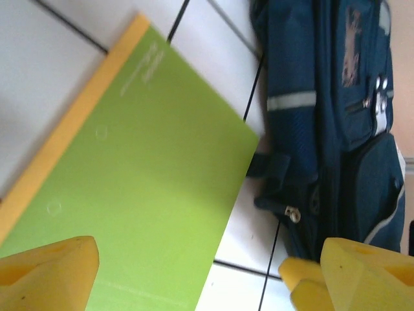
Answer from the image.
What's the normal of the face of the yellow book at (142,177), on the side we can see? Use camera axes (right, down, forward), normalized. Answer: (0.68, 0.00, -0.74)
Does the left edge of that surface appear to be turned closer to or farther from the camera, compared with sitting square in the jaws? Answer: closer
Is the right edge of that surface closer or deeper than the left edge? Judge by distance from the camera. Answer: deeper
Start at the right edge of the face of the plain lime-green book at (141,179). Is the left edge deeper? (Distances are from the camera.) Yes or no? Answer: no
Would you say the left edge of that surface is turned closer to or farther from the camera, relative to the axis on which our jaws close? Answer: closer
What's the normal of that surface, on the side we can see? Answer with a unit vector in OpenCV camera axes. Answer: (0.68, 0.00, -0.74)
